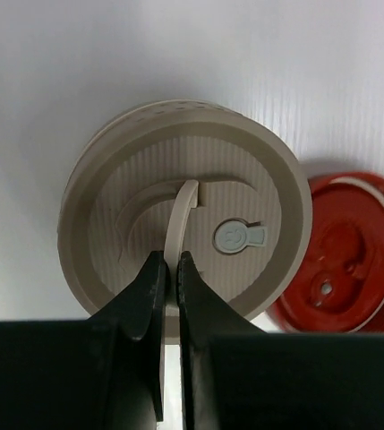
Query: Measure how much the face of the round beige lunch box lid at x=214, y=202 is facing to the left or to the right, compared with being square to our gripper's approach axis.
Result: 5 deg right
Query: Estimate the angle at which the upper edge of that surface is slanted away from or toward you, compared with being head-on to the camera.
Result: 17 deg toward
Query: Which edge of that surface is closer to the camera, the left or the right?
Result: left
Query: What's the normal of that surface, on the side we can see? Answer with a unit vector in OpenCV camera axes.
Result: x=0.12, y=0.31, z=-0.94
